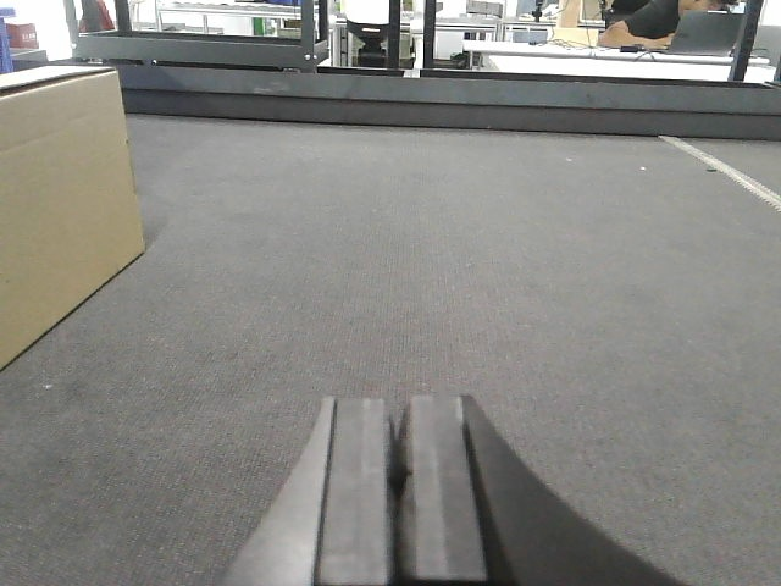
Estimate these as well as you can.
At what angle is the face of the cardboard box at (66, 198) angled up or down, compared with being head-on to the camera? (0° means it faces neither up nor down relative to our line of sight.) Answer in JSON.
{"direction": "down", "degrees": 3}
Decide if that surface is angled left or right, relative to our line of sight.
right
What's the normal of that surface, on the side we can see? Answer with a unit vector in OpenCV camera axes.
x=0.99, y=0.07, z=-0.10
